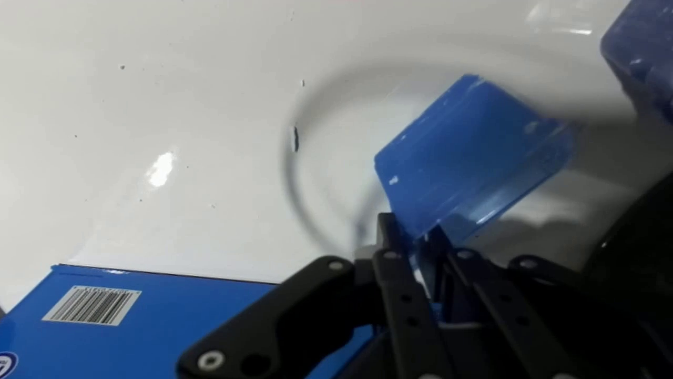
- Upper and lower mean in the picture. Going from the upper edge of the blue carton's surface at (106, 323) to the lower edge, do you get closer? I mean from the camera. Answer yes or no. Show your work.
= Normal (right, down, forward): (0.09, -0.89, -0.44)
Result: Yes.
